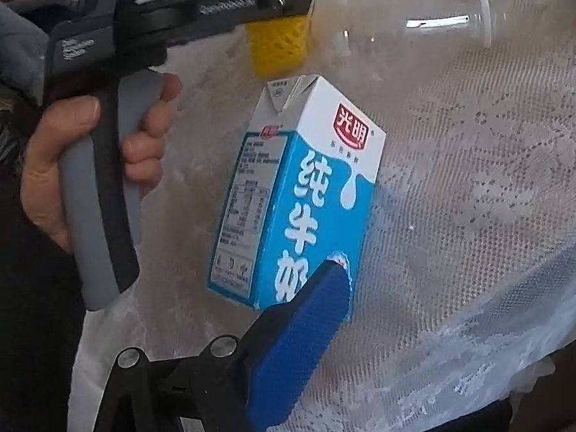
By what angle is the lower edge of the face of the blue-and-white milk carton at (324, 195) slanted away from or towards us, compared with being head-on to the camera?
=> Away by 5 deg
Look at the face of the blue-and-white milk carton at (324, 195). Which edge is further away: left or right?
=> Right
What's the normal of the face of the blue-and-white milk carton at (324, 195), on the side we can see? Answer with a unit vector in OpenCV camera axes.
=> x=0.66, y=0.09, z=-0.75
